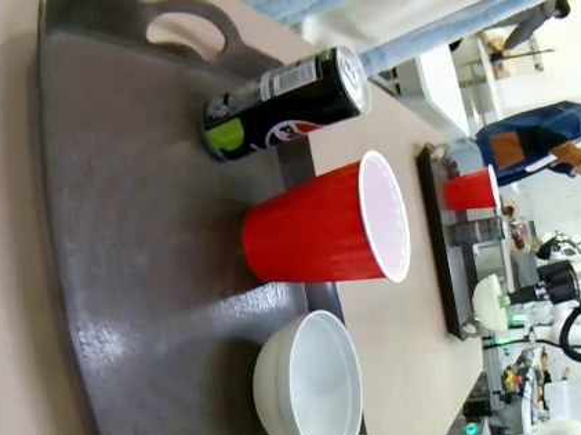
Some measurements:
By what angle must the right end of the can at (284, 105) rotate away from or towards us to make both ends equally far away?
turn it away from us by 23°
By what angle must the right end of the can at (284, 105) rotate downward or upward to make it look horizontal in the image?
turn it downward by 19°
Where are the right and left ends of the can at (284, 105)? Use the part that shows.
(367, 78) and (203, 136)
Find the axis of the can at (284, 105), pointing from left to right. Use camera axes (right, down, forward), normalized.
x=0.87, y=-0.23, z=-0.43
